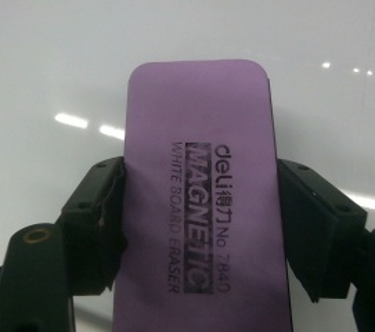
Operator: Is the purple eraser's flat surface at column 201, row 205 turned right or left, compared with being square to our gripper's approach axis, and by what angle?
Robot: 6° left
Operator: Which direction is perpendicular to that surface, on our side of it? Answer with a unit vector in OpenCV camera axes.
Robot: (-0.02, -0.24, -0.97)
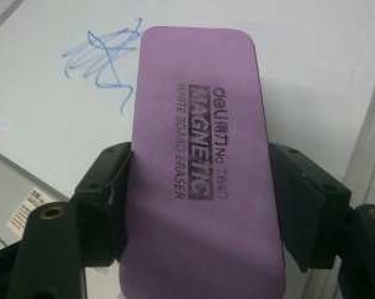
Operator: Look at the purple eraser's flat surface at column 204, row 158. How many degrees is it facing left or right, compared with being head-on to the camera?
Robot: 5° right
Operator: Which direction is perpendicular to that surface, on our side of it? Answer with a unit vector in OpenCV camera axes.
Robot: (0.02, -0.39, -0.92)
